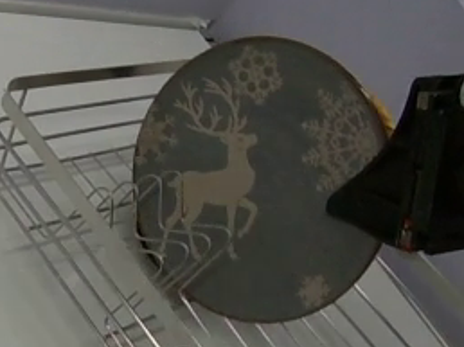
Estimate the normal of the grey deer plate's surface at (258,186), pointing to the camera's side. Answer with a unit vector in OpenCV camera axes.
(-0.41, -0.02, -0.91)
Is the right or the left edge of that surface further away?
the left edge
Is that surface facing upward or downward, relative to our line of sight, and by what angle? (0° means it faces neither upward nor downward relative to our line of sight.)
upward by 1 degree
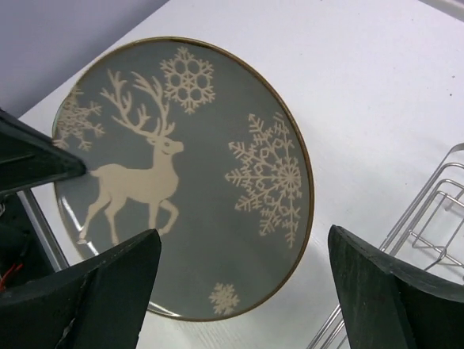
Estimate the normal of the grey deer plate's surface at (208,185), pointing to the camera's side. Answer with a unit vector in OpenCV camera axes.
(-0.56, 0.08, -0.83)
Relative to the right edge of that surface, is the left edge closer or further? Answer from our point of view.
further
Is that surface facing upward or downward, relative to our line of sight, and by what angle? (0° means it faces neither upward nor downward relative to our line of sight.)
downward by 8 degrees
